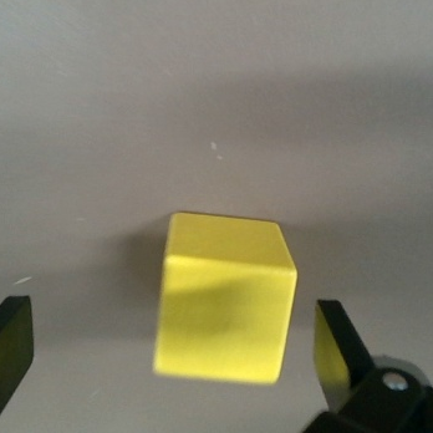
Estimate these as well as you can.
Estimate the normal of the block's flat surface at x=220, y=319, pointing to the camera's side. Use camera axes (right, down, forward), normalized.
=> (0.03, 0.34, -0.94)
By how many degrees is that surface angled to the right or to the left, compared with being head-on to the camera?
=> 2° right
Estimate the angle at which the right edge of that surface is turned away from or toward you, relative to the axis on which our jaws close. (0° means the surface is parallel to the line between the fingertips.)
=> 0°
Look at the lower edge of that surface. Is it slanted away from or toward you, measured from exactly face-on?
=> Away
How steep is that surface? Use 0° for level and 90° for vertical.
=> 1°
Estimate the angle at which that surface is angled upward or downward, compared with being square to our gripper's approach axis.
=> 4° down
